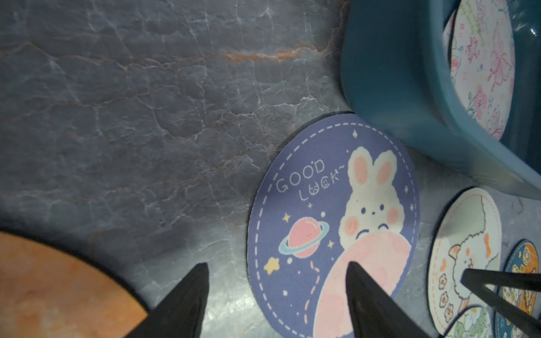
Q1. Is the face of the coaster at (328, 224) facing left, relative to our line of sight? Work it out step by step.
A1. Normal (right, down, forward): [0.38, 0.07, -0.92]
Result: No.

